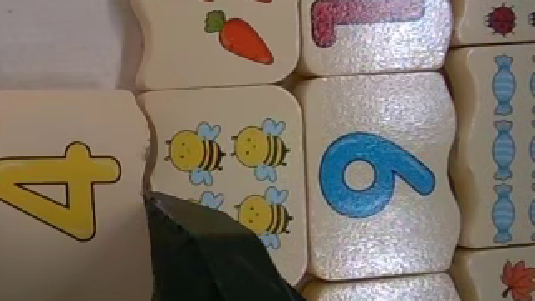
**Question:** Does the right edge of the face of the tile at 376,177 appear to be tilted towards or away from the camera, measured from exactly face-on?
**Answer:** away

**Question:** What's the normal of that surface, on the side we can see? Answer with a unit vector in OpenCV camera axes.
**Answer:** (0.45, 0.02, -0.89)

